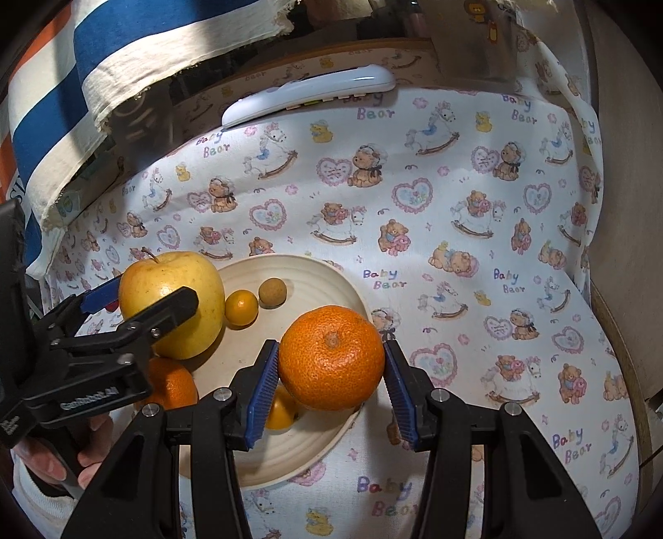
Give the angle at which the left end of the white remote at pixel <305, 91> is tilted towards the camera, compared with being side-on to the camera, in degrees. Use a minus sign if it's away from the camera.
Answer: -20
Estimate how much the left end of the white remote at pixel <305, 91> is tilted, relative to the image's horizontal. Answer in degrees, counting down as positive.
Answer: 14
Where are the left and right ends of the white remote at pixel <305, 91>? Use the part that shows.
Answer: <219, 120> and <395, 77>
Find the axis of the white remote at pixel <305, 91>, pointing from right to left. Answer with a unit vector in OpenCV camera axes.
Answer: (-0.96, 0.01, 0.30)
